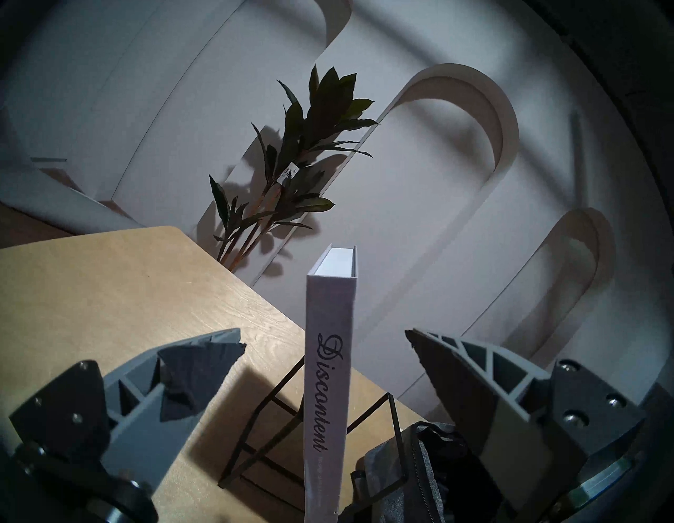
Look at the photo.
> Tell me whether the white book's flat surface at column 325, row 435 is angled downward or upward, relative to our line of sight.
Down.
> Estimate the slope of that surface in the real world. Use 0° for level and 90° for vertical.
88 degrees.
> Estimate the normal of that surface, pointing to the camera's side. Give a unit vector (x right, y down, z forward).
(-0.03, 0.17, -0.99)
